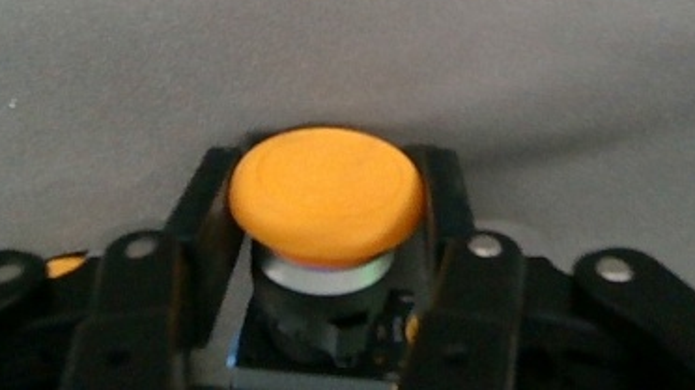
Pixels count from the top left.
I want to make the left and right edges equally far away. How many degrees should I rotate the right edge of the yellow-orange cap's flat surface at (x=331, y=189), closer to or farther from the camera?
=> turn it 1 degree farther from the camera
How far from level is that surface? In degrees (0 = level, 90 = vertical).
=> 70 degrees
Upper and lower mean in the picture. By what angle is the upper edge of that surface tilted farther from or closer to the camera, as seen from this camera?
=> 40 degrees farther
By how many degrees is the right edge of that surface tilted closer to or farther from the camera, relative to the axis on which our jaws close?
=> 1 degree farther
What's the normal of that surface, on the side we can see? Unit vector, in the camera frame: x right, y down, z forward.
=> (0.00, -0.63, -0.77)
